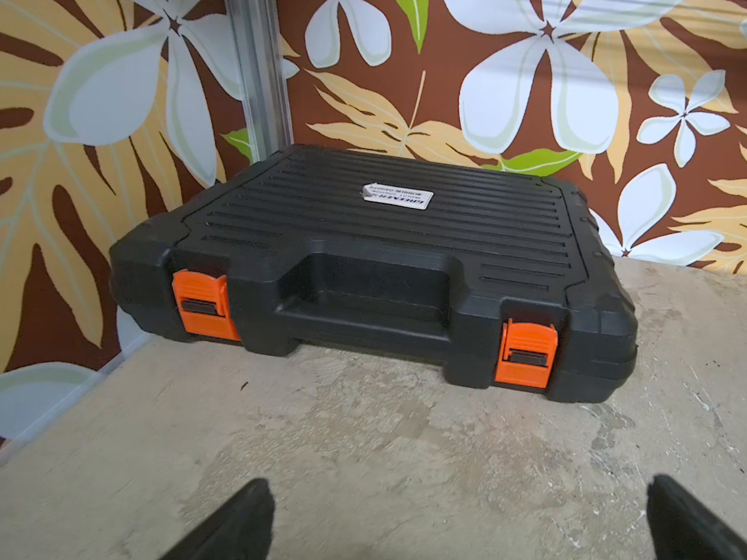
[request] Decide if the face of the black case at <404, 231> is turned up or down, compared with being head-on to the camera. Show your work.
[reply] Normal (right, down, forward): (-0.03, -0.84, -0.55)
Result: Up.
